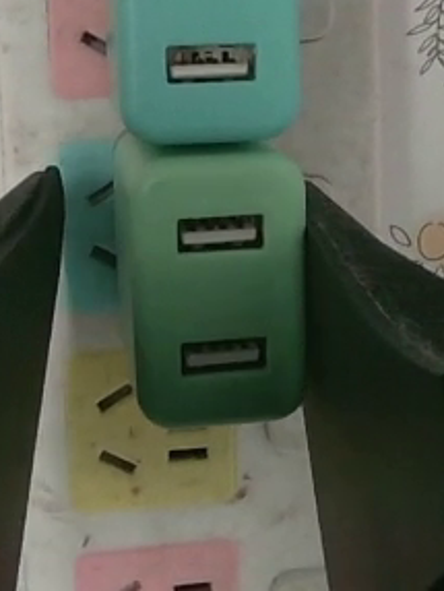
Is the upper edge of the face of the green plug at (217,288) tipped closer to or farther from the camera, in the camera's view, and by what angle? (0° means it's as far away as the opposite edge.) Closer by 18°
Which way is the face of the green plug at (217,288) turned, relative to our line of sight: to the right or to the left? Right
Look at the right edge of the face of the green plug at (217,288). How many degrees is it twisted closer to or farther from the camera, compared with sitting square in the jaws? Farther by 6°
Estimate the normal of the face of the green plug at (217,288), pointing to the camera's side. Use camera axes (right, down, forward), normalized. x=0.16, y=0.32, z=-0.93
